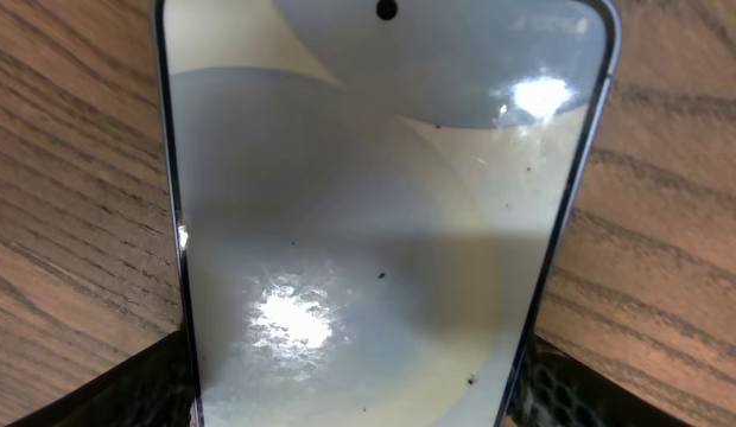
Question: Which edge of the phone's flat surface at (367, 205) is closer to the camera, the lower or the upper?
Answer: Upper

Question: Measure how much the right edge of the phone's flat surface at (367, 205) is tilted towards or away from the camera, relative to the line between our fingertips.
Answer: 0°

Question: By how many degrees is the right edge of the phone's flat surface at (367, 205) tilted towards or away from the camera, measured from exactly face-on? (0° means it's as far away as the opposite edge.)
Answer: 1° away

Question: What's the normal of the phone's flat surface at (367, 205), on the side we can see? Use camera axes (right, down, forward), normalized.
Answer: [0.02, 0.33, -0.94]

